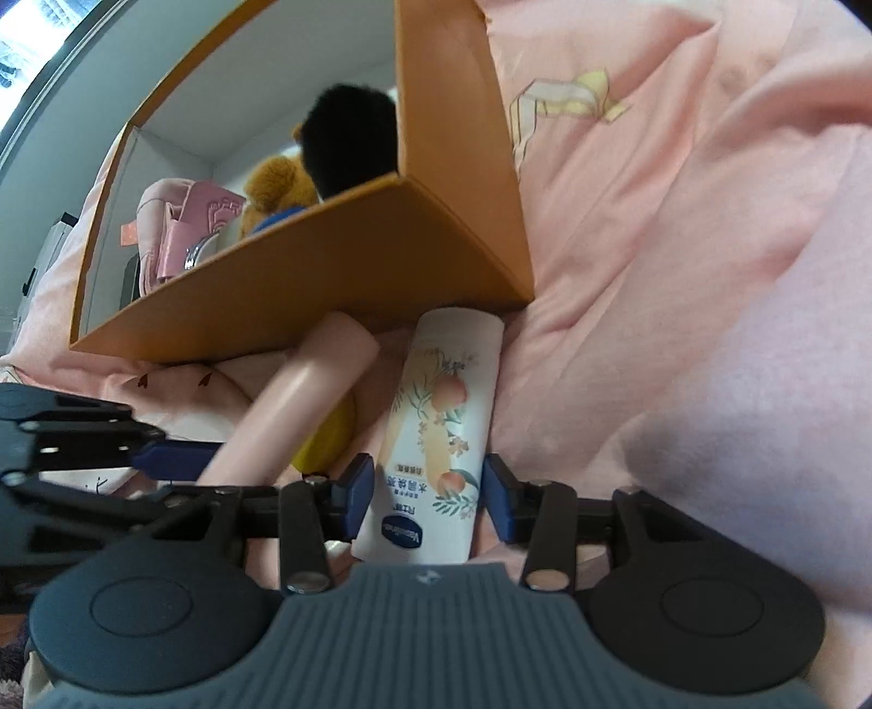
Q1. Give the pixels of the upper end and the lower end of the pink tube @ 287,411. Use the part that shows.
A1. 362,326 and 216,499

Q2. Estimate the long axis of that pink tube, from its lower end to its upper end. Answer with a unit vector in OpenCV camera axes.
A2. x=0.61, y=-0.73, z=0.31

